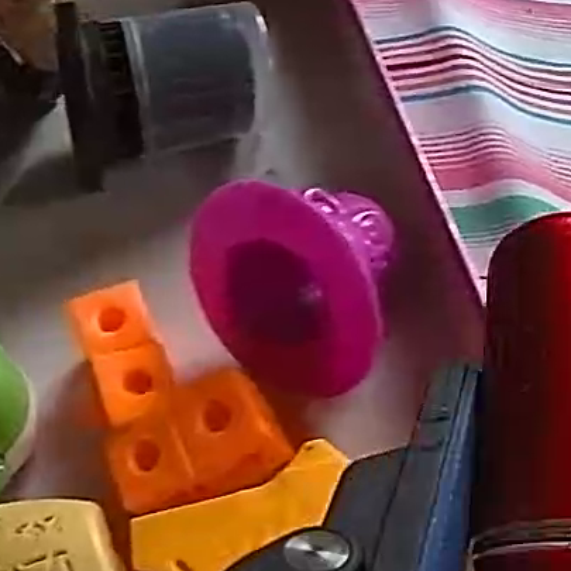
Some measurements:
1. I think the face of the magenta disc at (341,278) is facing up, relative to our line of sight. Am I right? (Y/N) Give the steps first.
Normal (right, down, forward): [-0.58, 0.40, -0.71]
Result: N
